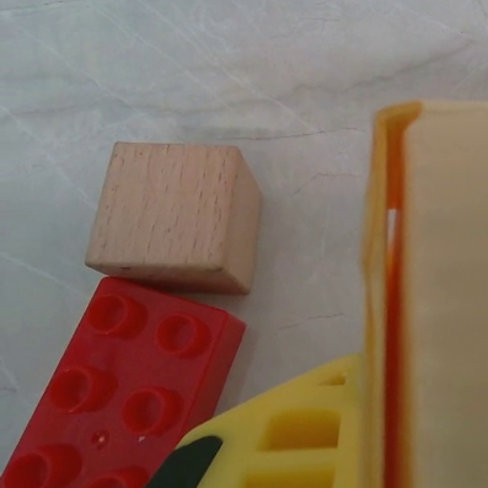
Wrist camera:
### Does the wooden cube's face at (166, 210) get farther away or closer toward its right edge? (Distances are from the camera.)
closer

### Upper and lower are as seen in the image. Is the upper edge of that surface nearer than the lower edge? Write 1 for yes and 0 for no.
0

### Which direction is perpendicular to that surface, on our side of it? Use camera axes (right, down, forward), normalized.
(-0.20, -0.29, -0.94)

